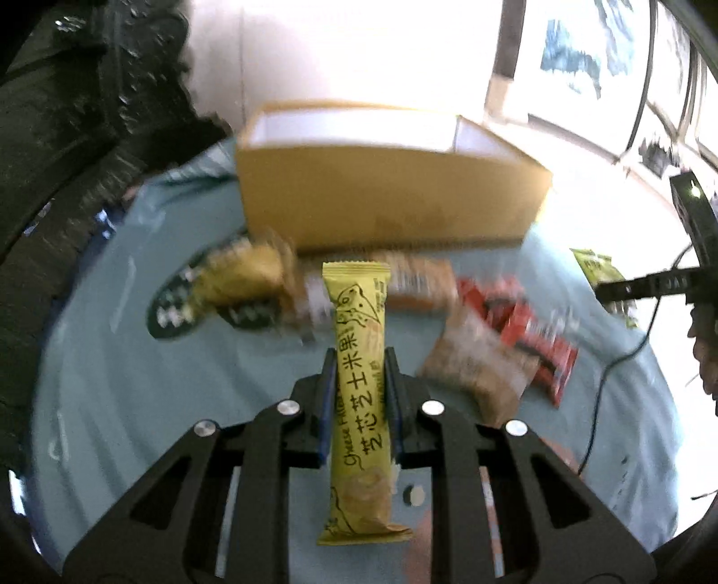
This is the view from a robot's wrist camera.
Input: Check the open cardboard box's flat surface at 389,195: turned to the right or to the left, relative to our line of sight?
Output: right
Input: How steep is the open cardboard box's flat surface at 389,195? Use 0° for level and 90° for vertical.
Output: 89°
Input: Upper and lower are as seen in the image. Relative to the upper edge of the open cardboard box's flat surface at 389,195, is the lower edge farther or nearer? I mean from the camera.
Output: farther
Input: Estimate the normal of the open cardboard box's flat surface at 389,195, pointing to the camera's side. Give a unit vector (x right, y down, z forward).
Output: (0.20, 0.74, -0.64)
